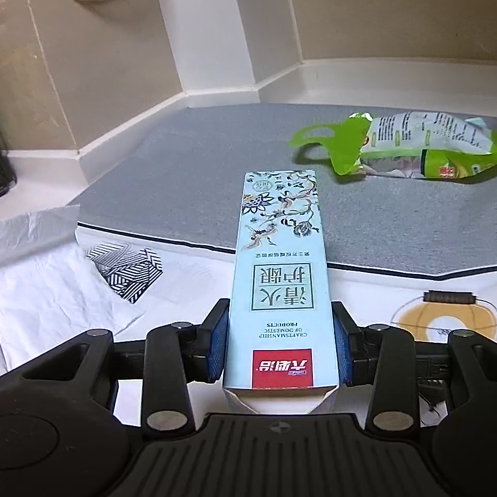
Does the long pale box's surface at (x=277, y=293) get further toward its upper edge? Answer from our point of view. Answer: yes
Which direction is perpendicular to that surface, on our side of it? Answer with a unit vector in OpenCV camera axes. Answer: [-0.14, -0.70, -0.70]
